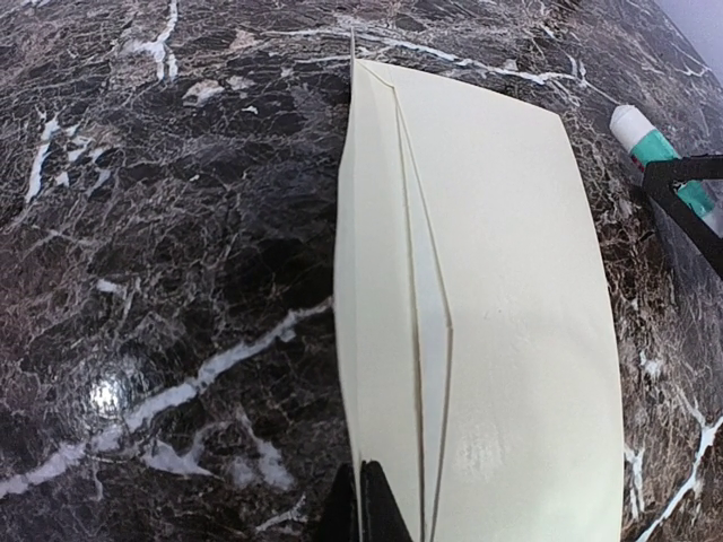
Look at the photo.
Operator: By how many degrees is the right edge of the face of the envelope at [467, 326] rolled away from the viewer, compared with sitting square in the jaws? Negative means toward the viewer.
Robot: 13
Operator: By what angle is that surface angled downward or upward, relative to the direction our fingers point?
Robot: Up by 43°
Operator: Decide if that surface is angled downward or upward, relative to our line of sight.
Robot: Up
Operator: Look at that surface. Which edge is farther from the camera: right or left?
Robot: Right
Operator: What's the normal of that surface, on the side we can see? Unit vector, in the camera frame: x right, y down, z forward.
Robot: x=0.23, y=-0.32, z=-0.92
